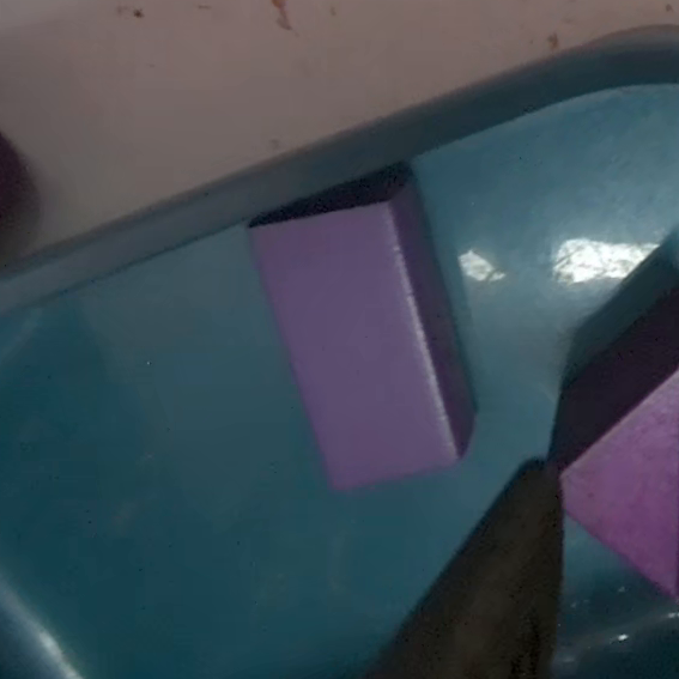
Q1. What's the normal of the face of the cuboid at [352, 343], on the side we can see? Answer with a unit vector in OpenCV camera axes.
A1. [-0.29, 0.54, -0.79]

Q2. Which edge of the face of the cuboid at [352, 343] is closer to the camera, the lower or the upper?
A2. The upper edge

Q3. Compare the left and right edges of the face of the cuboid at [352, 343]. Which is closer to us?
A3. The right edge

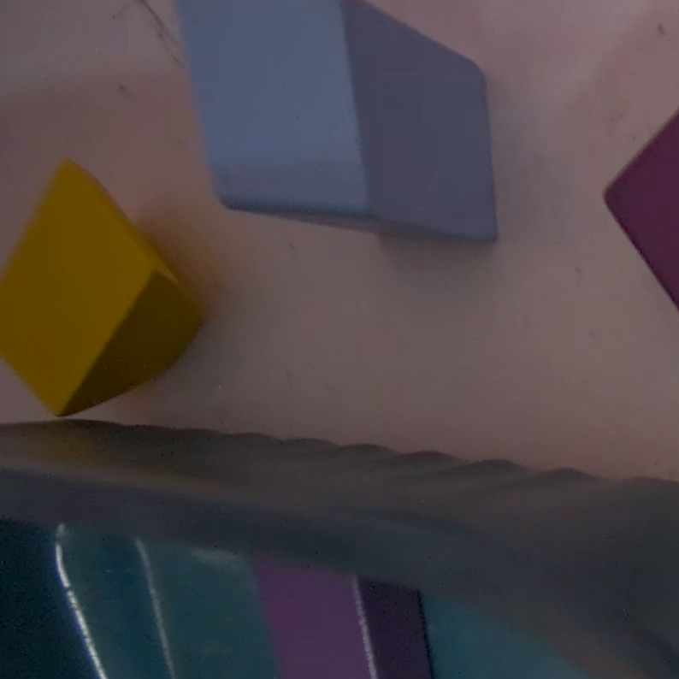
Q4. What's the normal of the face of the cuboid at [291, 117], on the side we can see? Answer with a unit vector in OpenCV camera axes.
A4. [-0.72, 0.13, -0.68]

